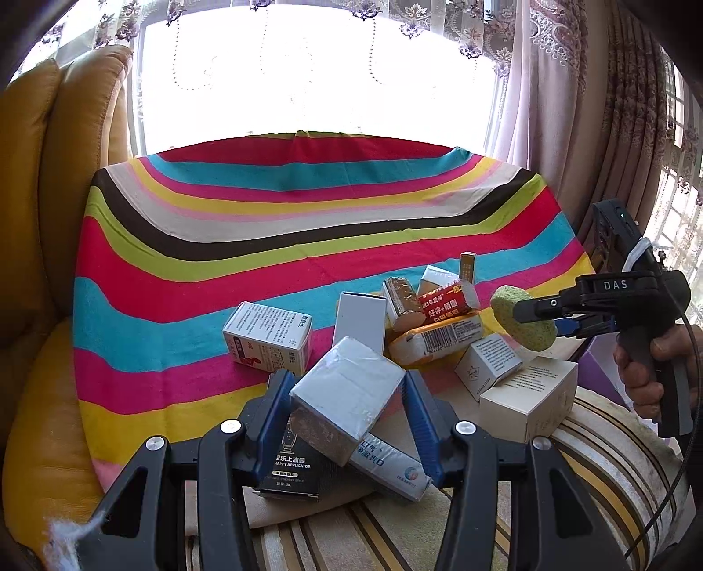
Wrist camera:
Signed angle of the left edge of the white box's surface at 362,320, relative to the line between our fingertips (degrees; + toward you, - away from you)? 1
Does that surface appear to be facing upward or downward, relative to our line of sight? up
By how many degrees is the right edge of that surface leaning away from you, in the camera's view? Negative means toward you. 5
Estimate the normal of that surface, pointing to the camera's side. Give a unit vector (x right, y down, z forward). [0.04, -0.47, -0.88]
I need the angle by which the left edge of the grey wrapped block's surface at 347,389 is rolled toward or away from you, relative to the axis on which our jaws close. toward by 10°
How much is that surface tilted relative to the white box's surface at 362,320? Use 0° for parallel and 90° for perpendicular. 26°
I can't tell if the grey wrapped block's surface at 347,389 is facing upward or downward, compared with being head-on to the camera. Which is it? up
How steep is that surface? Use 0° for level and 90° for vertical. 7°
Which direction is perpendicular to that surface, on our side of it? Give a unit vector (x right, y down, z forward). [0.20, -0.77, -0.60]
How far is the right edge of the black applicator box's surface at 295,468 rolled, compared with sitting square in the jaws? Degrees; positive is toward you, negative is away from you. -7
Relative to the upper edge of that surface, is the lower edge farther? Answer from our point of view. no
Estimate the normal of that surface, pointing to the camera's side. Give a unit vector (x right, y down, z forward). [0.14, -0.78, -0.61]
